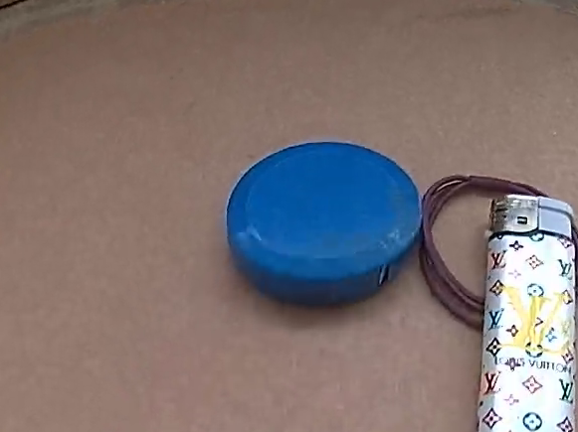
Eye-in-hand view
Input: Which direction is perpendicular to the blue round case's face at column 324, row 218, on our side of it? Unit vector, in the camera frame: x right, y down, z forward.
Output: (-0.01, -0.65, -0.76)
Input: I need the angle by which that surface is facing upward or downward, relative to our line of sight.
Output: Up by 41 degrees.
